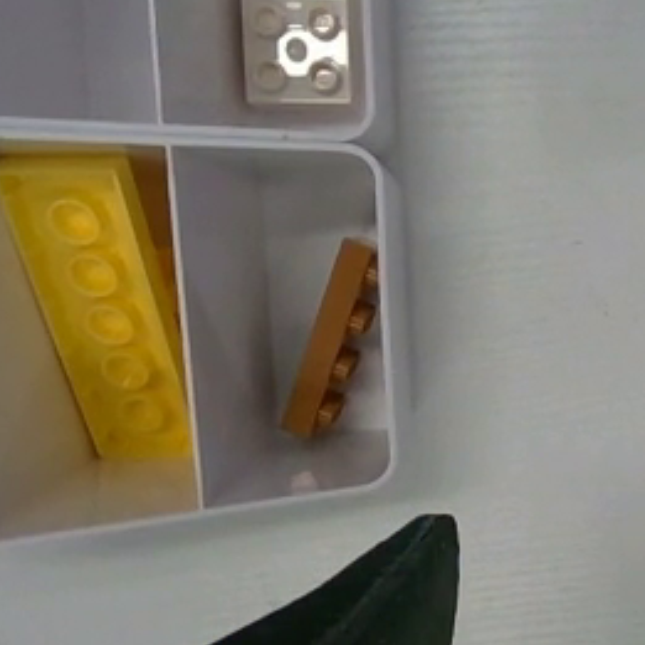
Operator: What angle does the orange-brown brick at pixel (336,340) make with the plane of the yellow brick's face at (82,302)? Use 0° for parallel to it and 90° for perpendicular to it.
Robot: 25 degrees
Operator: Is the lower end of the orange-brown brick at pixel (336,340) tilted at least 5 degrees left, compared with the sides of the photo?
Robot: yes
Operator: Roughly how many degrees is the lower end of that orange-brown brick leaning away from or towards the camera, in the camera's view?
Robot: away by 6 degrees
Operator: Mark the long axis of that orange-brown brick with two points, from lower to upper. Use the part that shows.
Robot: (304,438) and (368,241)
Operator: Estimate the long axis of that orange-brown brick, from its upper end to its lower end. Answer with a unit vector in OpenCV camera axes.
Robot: (-0.31, 0.95, 0.10)
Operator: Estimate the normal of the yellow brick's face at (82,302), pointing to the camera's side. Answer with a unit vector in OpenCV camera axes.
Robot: (-0.05, 0.52, -0.86)
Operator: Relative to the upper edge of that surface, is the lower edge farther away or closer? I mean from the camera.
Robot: farther away
